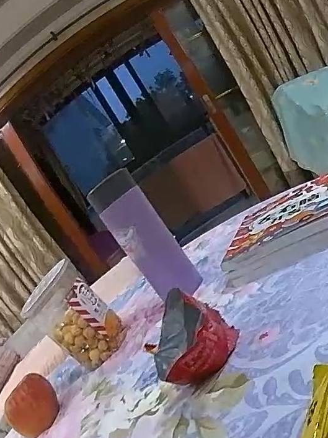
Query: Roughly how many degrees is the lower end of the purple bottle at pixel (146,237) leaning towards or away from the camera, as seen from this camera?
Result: Away from the camera by 5°
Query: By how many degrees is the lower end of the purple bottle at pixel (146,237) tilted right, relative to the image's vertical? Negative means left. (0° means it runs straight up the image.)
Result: 35
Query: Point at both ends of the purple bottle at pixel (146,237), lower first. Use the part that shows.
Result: (189,296) and (106,178)
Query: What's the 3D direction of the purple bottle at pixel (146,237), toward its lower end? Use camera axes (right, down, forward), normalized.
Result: (0.57, 0.82, 0.07)
